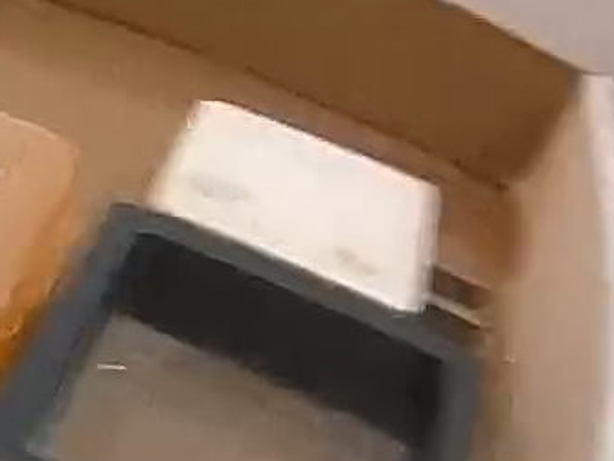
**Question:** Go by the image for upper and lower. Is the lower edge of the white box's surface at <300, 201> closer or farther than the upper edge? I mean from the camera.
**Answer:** closer

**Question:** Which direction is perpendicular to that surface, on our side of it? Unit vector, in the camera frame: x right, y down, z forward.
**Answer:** x=0.30, y=-0.76, z=-0.57

